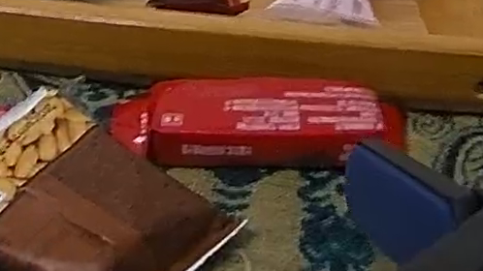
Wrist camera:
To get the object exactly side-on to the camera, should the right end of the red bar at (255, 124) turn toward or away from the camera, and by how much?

Turn it toward the camera by 3°

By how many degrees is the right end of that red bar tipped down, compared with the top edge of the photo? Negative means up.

-1

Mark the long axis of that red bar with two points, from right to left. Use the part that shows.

(405, 117) and (104, 125)

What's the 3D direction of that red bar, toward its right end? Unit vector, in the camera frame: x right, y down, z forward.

x=1.00, y=-0.01, z=0.04

